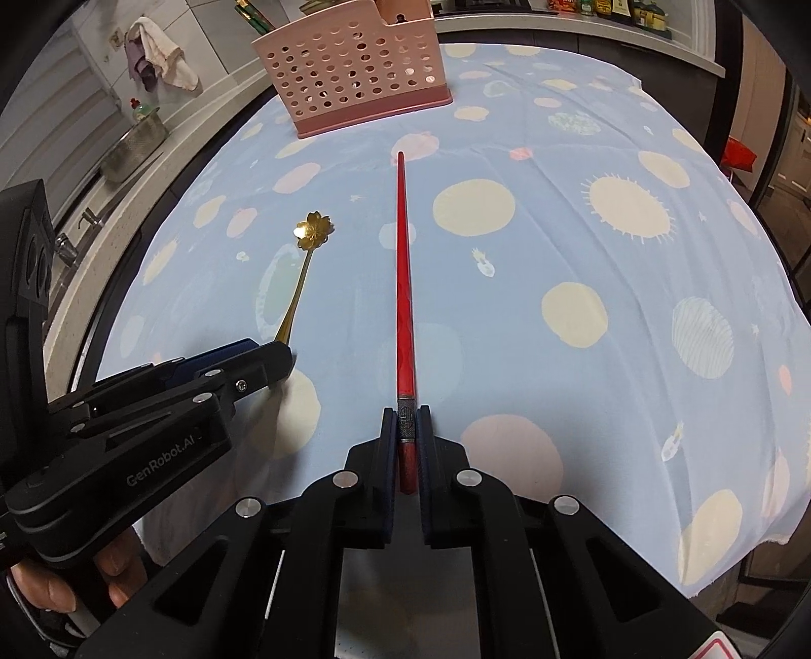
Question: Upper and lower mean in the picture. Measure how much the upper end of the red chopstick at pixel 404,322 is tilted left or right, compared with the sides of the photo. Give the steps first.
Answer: Ends: upper 400,152; lower 409,493
Result: 1 degree left

